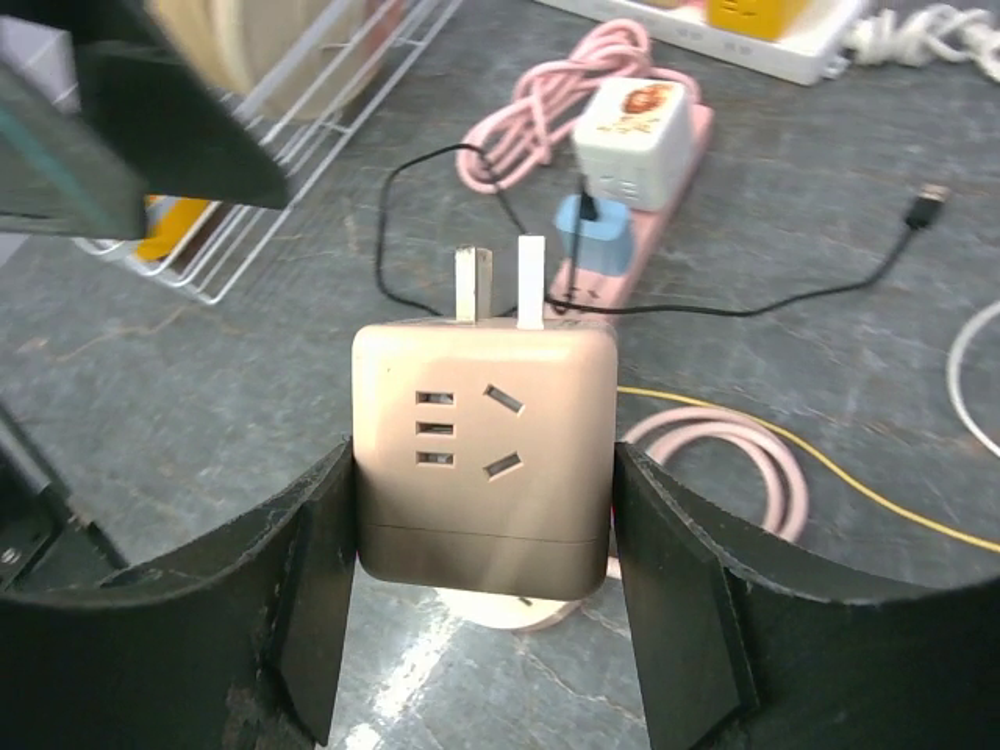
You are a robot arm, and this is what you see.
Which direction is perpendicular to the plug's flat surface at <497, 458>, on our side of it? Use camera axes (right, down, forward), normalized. (-0.18, 0.12, -0.98)
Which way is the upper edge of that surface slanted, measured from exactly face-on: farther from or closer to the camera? closer
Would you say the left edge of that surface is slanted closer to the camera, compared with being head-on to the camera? no
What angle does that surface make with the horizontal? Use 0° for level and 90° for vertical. 31 deg
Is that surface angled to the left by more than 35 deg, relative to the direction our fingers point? no
